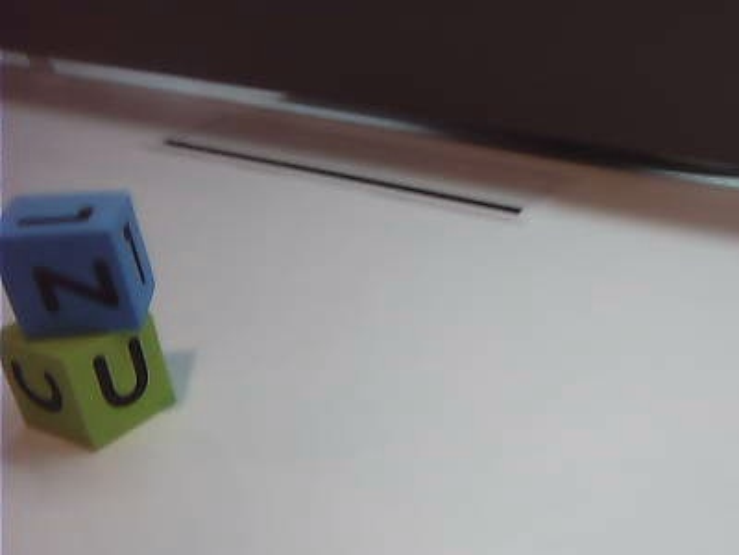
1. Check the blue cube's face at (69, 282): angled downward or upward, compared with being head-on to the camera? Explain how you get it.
Normal (right, down, forward): [0.10, 0.43, -0.90]
Result: Downward
